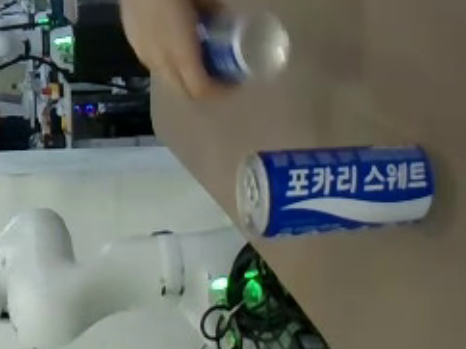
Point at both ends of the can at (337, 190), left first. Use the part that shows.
(239, 200) and (433, 180)

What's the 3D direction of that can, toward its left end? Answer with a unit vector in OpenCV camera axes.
x=-0.94, y=0.08, z=-0.34

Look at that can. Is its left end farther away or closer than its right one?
closer

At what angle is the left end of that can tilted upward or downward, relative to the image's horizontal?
6 deg downward

